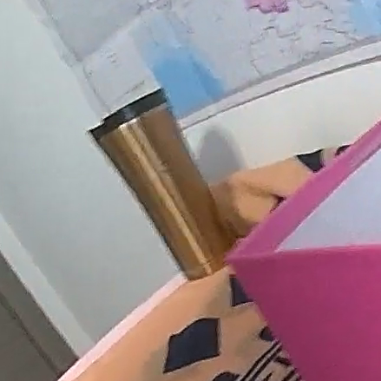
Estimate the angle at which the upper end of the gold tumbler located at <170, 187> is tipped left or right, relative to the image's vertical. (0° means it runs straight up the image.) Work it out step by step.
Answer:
Ends: upper <123, 107>; lower <217, 270>
Result: 30 degrees left
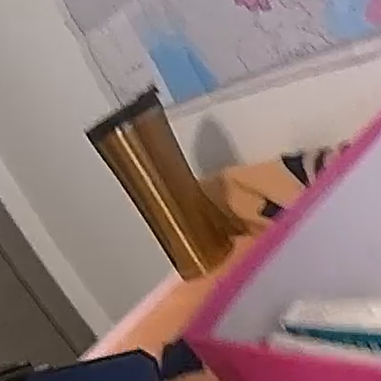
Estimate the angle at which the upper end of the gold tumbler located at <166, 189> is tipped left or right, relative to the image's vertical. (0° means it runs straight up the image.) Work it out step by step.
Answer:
Ends: upper <119, 108>; lower <215, 268>
Result: 31 degrees left
